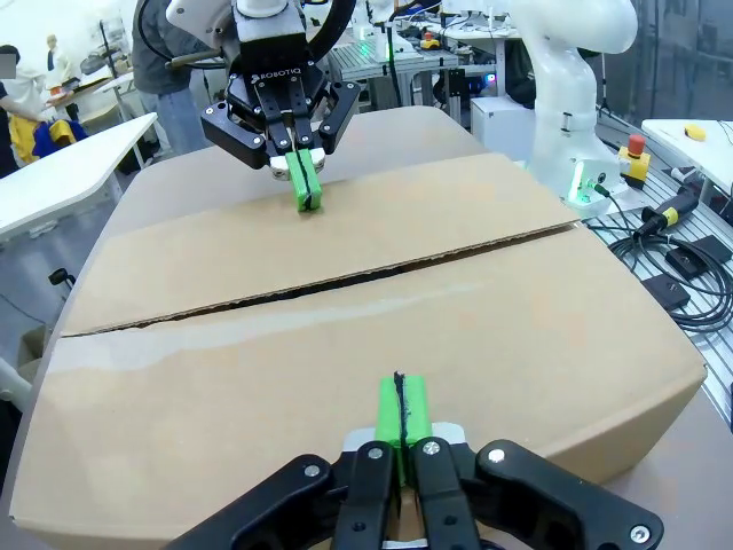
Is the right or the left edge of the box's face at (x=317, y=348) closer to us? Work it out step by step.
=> Normal (right, down, forward): x=-0.09, y=-0.71, z=-0.70
Result: right
